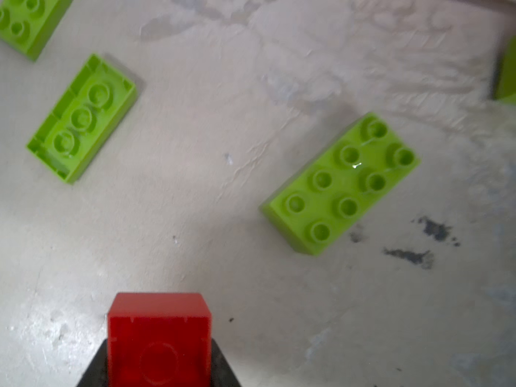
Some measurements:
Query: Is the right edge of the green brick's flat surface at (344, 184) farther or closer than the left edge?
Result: Farther.
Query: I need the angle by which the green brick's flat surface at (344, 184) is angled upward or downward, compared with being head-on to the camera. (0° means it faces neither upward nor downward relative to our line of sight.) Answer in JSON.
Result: {"direction": "up", "degrees": 11}
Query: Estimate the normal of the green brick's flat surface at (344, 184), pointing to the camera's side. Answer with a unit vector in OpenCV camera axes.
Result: [0.25, -0.15, -0.96]
